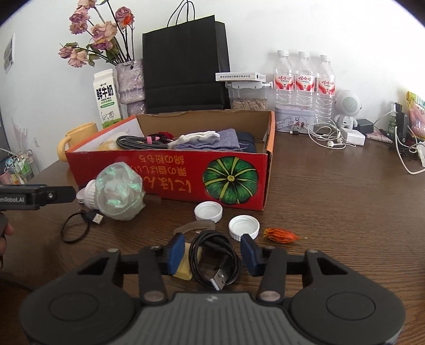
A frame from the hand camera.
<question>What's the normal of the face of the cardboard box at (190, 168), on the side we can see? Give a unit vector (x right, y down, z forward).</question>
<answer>x=-0.28, y=0.51, z=-0.82</answer>
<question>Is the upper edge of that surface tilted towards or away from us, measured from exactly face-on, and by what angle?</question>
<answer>Towards us by 32 degrees</answer>
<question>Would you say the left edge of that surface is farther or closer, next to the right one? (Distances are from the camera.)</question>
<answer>Farther</answer>
